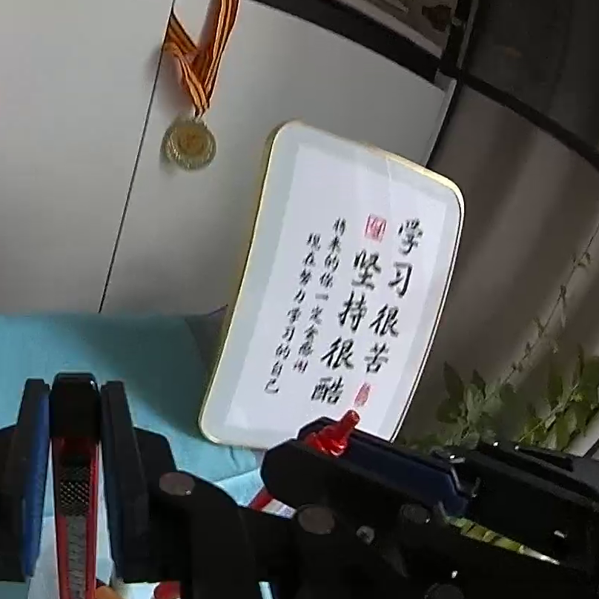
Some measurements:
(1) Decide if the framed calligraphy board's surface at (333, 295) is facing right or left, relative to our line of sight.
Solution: right
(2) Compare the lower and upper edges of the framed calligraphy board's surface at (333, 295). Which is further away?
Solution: lower
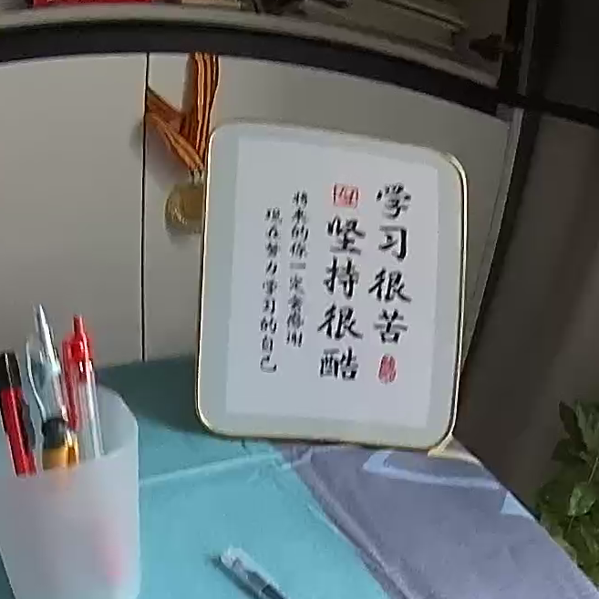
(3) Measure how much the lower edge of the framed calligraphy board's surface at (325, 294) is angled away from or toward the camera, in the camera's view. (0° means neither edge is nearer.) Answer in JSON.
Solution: {"direction": "toward", "degrees": 8}
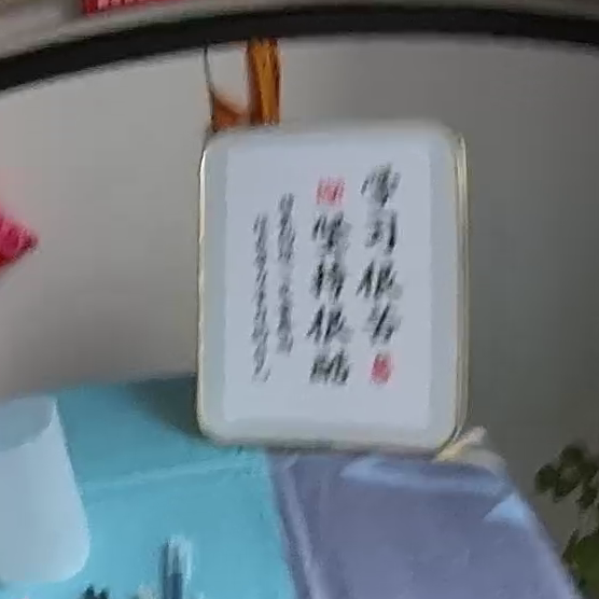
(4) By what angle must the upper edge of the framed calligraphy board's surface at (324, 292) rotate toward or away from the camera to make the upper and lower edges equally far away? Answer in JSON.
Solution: {"turn": "toward", "degrees": 7}
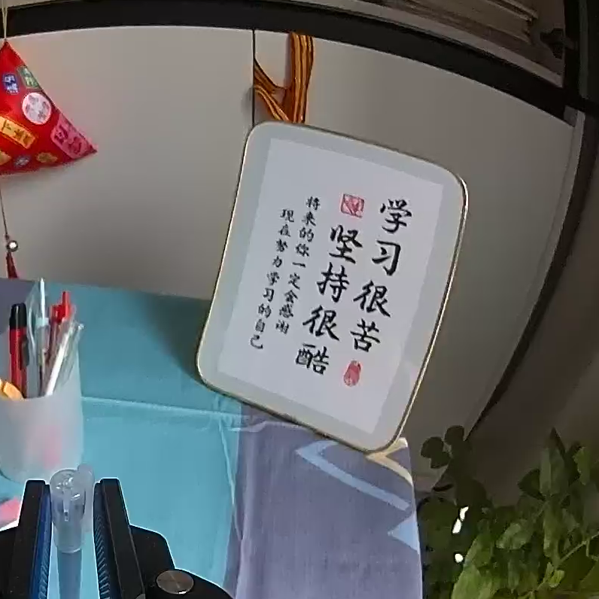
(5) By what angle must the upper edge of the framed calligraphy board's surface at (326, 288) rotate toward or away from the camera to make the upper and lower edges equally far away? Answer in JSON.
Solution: {"turn": "away", "degrees": 1}
